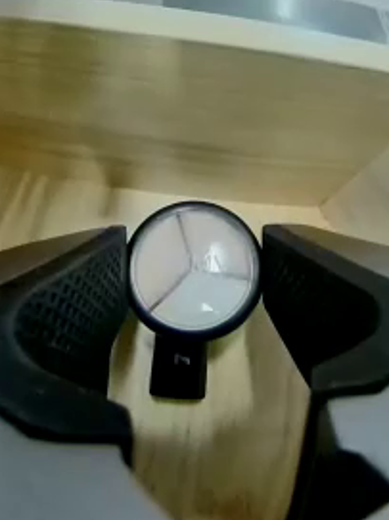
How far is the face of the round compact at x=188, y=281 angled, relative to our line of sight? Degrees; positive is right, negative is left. -1
